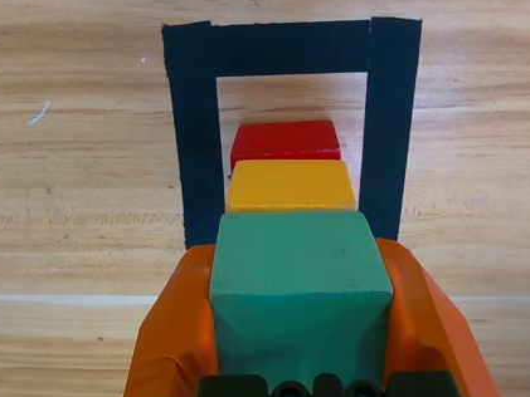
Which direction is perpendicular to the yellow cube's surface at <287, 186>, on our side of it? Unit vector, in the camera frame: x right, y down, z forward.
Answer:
[-0.05, -0.86, -0.51]
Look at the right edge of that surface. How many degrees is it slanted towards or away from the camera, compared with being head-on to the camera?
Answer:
4 degrees towards
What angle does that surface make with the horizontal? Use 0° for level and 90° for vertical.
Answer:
82 degrees
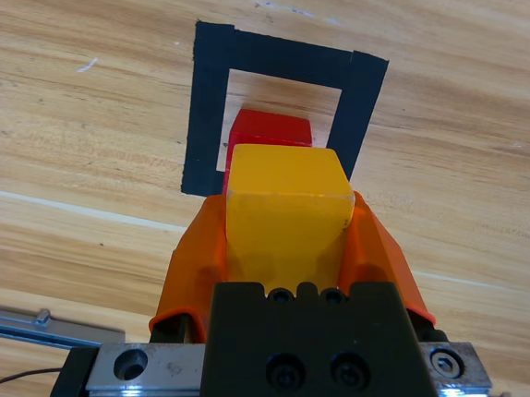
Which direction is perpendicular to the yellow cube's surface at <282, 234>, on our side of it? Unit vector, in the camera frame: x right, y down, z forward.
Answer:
[0.03, 0.46, -0.88]
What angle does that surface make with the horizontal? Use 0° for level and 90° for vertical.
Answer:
6 degrees
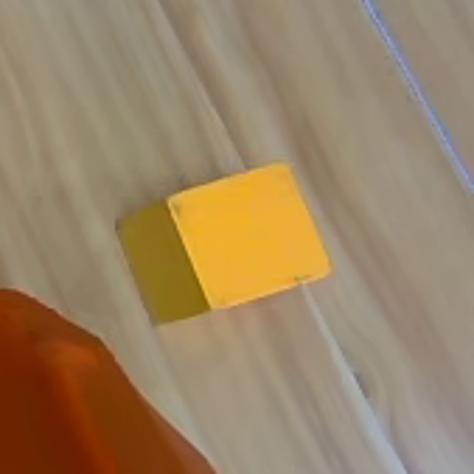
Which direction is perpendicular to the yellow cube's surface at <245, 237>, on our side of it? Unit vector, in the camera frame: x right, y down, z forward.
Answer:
[0.44, -0.21, -0.87]
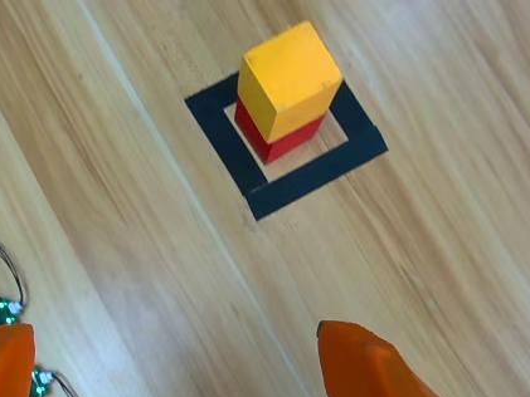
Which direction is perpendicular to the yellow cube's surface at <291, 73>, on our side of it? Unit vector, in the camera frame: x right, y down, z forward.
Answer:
[0.13, -0.29, -0.95]
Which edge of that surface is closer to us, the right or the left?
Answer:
left
